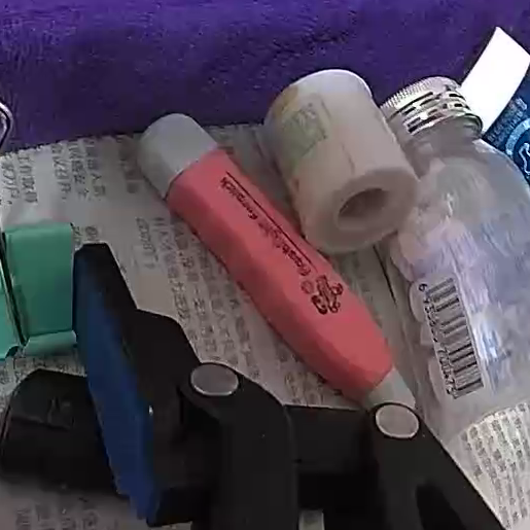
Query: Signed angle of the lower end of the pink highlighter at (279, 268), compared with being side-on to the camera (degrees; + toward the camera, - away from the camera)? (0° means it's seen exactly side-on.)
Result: -1
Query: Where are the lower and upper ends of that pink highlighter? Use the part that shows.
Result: (400, 412) and (149, 127)
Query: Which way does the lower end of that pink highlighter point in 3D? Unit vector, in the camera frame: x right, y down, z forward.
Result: (0.68, 0.74, 0.00)
